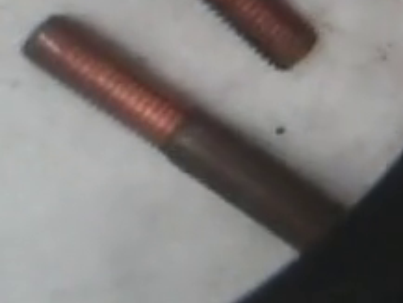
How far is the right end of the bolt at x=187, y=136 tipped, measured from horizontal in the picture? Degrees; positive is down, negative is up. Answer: 36
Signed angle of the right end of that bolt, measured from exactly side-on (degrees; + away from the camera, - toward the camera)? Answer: -3
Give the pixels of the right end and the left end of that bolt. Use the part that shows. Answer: x=327, y=238 and x=38, y=28
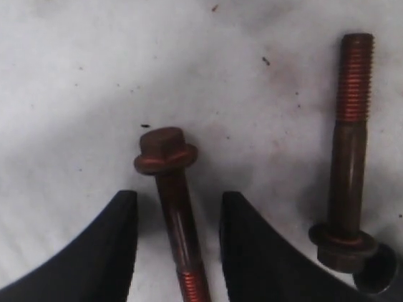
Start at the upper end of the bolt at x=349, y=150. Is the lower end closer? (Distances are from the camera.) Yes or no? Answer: no
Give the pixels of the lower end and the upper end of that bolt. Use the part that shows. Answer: x=339, y=271 and x=358, y=34
